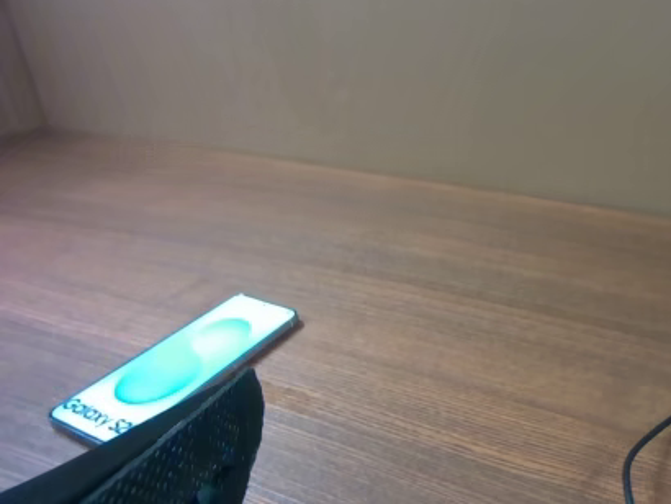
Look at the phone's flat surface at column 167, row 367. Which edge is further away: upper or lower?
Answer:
upper
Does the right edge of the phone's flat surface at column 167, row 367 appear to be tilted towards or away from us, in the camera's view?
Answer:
towards
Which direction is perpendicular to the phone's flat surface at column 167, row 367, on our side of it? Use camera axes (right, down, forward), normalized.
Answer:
(-0.14, -0.88, -0.46)
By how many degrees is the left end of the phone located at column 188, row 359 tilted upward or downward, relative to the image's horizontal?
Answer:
32 degrees down
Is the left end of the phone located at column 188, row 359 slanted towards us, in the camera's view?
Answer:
yes
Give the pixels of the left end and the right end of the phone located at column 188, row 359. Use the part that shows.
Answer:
column 63, row 438 and column 286, row 297
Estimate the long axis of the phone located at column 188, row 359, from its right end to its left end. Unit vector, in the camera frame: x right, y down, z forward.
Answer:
(-0.68, 0.42, -0.60)
